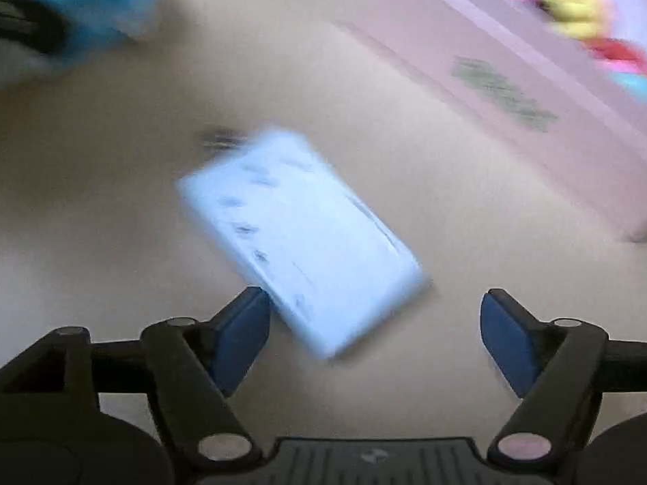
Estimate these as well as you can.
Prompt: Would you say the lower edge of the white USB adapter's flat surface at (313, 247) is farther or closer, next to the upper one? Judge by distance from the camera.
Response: closer

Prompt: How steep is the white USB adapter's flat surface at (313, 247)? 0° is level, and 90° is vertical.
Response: 6°

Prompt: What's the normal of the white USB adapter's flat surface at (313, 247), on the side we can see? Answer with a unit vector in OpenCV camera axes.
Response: (0.14, -0.40, -0.90)

